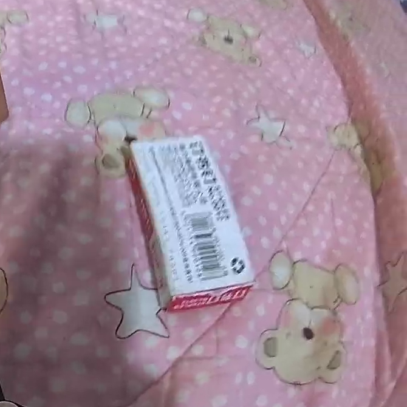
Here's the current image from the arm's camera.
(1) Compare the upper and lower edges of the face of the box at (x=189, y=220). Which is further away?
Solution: The upper edge
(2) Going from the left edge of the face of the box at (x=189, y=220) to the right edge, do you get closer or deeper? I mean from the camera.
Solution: Deeper
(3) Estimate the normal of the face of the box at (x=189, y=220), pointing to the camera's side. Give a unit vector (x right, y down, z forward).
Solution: (0.24, -0.55, -0.80)
